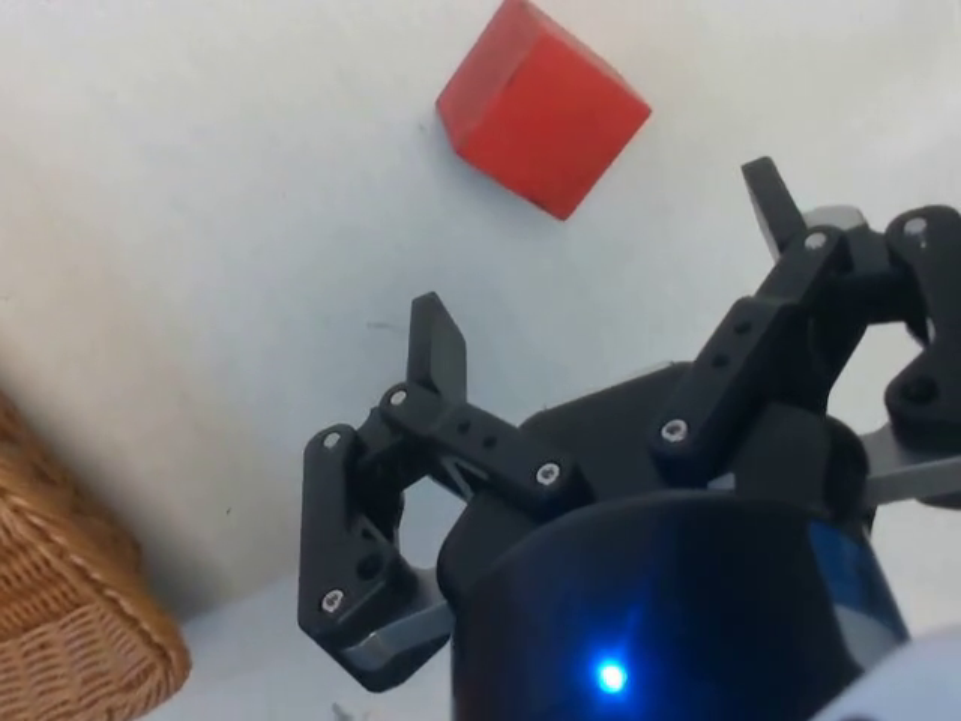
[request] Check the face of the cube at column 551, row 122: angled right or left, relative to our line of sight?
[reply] right
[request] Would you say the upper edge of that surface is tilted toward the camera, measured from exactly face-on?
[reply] yes
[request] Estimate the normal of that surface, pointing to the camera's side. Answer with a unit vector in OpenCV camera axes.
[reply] [0.17, 0.59, -0.79]
